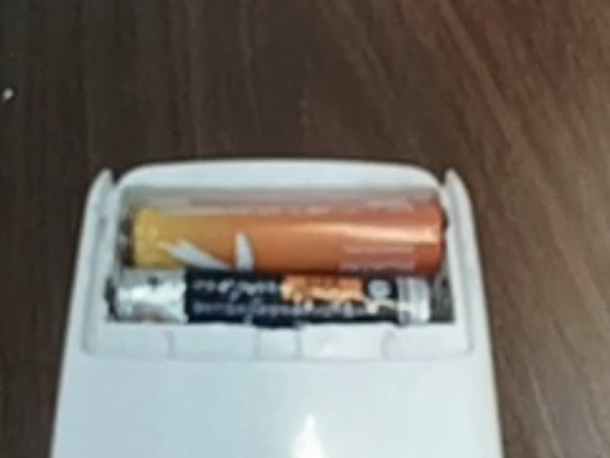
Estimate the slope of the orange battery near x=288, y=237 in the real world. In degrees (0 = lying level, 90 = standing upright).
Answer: 12°
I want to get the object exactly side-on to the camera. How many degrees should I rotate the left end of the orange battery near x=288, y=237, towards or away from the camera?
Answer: Turn it 4° towards the camera
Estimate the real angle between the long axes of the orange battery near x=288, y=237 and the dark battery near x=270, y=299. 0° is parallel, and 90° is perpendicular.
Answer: 3°
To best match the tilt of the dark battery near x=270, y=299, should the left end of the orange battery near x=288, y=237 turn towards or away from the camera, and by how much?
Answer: Turn it 3° towards the camera
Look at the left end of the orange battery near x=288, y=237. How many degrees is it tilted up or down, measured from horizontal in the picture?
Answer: 2° up
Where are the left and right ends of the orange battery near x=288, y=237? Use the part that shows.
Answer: x=133, y=232 and x=443, y=241
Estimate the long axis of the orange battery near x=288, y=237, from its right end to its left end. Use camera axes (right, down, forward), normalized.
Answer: x=-1.00, y=-0.03, z=0.05
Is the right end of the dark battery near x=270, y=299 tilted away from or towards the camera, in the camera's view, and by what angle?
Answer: 2° towards the camera
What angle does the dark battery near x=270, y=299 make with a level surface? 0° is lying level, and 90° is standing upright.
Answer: 14°
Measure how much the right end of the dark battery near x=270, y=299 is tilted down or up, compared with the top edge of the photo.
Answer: 1° down
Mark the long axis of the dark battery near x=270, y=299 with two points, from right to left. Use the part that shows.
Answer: x=430, y=300 and x=110, y=297
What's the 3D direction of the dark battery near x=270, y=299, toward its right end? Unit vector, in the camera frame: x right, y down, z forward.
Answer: x=1.00, y=0.01, z=0.00
